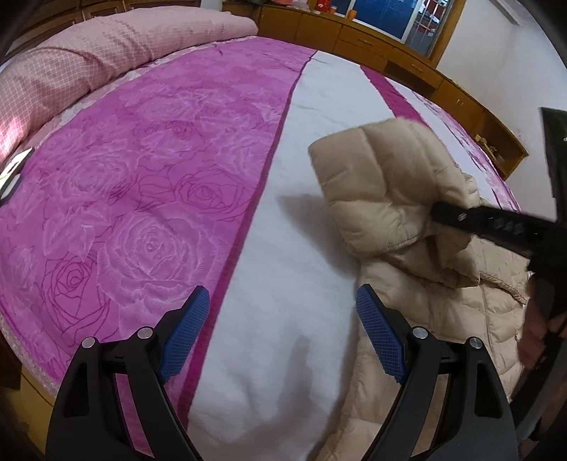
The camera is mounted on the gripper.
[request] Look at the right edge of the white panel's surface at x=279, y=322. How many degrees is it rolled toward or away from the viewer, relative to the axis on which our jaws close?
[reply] 14 degrees away
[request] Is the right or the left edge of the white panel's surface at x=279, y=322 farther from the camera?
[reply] Right
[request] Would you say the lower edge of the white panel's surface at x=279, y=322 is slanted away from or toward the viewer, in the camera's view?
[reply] Toward
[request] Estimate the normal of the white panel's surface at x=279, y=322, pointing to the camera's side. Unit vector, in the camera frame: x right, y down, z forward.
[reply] [0.25, -0.57, -0.78]
